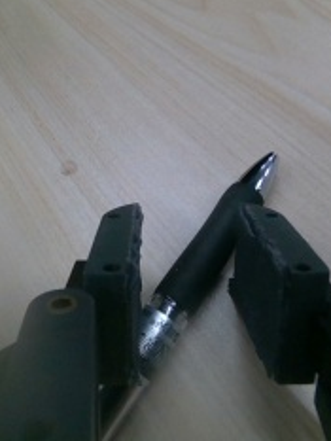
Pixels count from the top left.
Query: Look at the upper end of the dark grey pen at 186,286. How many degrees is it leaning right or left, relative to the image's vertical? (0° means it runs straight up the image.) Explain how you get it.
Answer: Ends: upper 266,149; lower 99,435
Result: 30° right
